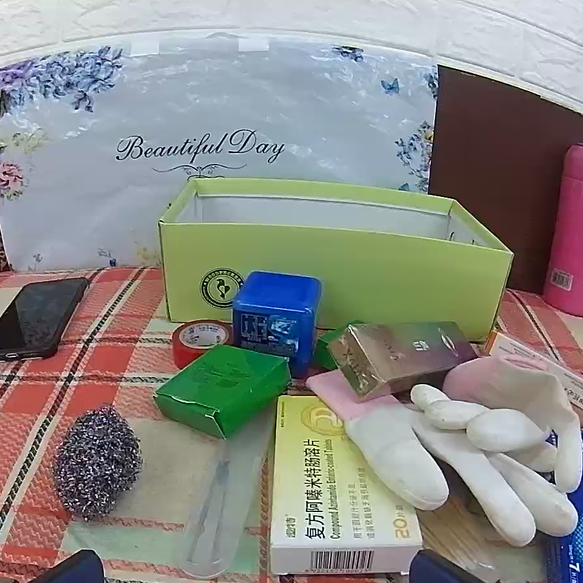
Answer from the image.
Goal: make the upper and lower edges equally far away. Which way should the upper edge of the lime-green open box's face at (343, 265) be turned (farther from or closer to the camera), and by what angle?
turn it 24 degrees farther from the camera
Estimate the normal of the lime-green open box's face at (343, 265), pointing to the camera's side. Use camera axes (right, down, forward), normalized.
[0.01, 0.46, -0.89]
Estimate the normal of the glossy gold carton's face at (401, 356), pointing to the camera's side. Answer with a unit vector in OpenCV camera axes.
[0.57, -0.62, -0.54]
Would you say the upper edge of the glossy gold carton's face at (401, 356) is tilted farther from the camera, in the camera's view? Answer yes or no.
yes
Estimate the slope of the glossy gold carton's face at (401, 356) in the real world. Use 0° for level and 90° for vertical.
34 degrees
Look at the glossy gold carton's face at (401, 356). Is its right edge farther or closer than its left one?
farther
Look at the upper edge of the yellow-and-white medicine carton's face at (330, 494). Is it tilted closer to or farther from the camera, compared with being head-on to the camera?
farther
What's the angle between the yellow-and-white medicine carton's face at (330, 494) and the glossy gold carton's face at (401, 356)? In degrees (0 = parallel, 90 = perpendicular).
40 degrees
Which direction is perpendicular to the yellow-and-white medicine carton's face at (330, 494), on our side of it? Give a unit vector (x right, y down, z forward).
[-0.01, -0.94, -0.33]
